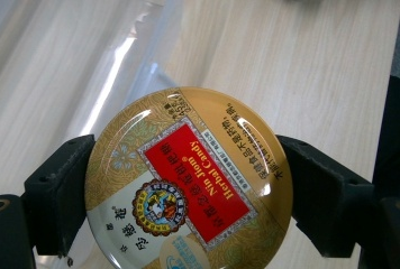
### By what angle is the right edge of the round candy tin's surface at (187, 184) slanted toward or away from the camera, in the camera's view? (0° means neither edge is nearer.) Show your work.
Normal (right, down, forward): (0.12, -0.10, -0.99)
Result: away by 4 degrees

